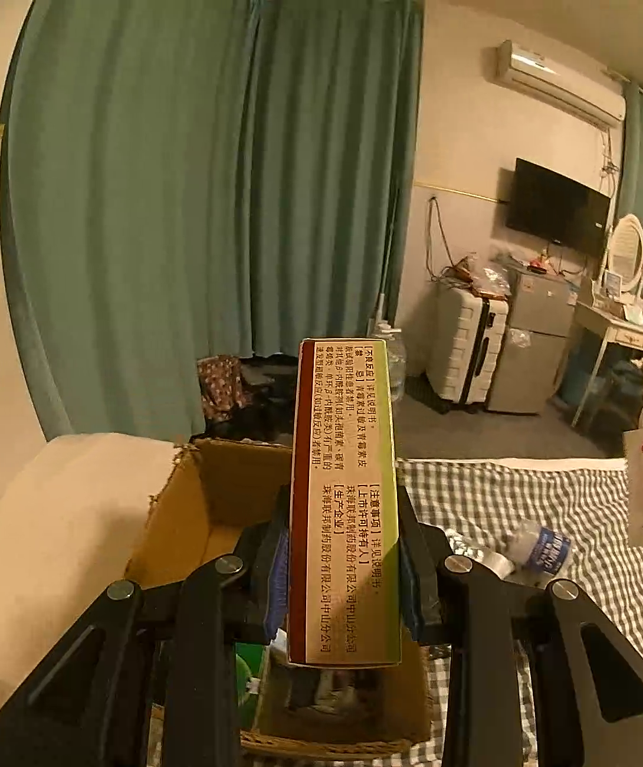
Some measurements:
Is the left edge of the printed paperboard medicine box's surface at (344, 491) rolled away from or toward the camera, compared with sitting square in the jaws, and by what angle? Away from the camera by 5°.
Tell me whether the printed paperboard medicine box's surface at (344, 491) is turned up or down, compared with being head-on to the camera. Up.
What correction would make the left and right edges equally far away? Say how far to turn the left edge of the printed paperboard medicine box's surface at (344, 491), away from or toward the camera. Turn it toward the camera by 3°.
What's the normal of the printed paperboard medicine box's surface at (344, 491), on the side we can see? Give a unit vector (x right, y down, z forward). [-0.11, -0.55, -0.83]
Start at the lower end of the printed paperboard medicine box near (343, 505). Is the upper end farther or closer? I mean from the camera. Farther.
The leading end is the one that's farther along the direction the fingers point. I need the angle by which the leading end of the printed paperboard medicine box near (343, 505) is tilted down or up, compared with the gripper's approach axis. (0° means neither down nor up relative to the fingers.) Up by 45°.
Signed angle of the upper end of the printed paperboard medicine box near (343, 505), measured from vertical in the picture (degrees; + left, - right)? 2
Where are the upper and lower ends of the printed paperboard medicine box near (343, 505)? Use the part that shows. (337, 338) and (348, 669)
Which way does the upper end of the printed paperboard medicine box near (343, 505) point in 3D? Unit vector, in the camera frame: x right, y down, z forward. [0.00, -0.84, 0.55]
